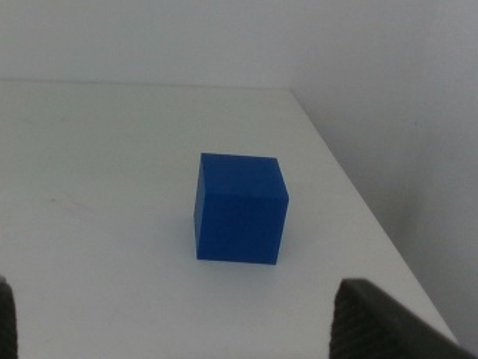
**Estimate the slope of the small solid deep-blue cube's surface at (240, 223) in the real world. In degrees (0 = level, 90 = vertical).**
86 degrees

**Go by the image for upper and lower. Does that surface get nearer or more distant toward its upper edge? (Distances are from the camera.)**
nearer

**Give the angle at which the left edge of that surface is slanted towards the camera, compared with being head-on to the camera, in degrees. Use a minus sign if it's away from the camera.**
6

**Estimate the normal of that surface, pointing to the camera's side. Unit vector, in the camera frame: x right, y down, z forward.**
(0.08, 0.55, -0.83)

